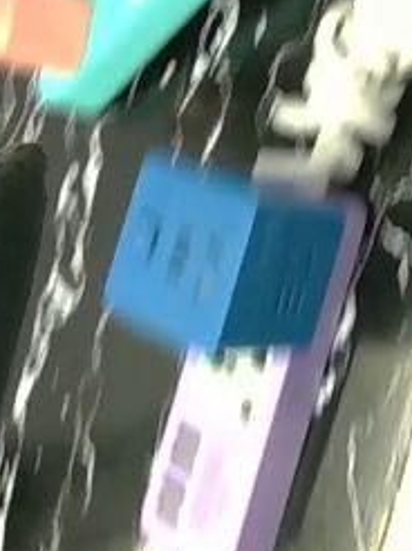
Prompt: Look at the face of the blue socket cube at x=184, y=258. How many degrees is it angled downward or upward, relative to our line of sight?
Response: 5° upward

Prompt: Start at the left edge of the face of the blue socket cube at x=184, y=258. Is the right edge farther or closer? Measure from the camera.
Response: closer

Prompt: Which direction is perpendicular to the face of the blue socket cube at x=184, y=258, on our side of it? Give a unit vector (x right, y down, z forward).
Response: (-0.64, -0.05, -0.77)

